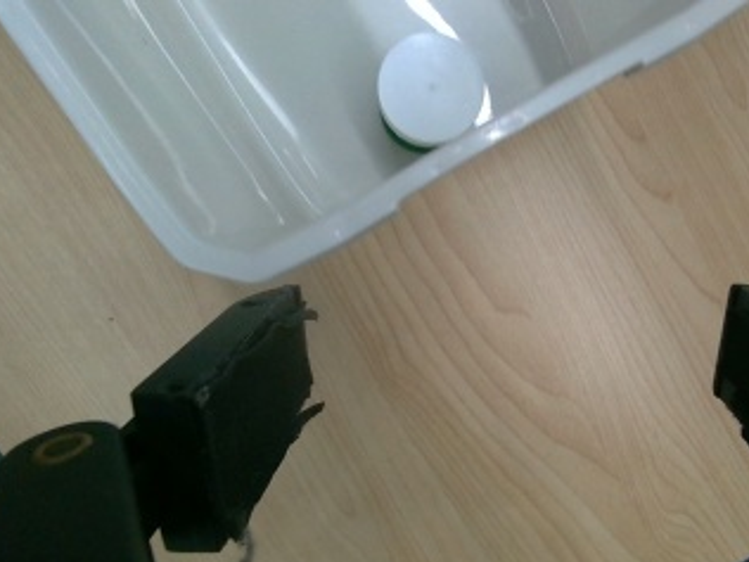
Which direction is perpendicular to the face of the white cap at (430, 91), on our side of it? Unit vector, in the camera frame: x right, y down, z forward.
x=-0.09, y=0.09, z=-0.99
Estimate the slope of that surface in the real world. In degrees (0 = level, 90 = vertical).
2°
